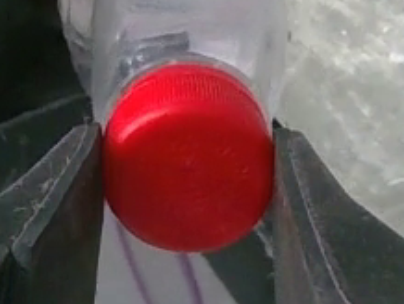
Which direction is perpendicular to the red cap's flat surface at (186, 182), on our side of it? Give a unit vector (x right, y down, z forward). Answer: x=0.02, y=0.44, z=-0.90
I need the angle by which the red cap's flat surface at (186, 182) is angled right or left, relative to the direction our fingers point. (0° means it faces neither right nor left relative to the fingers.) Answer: 3 degrees right
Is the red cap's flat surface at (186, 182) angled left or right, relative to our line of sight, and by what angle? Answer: 0 degrees
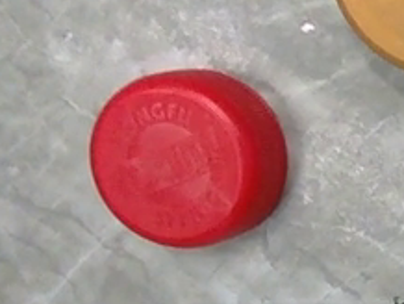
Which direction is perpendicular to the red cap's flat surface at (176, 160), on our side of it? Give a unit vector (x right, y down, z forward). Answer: x=-0.41, y=0.13, z=-0.90
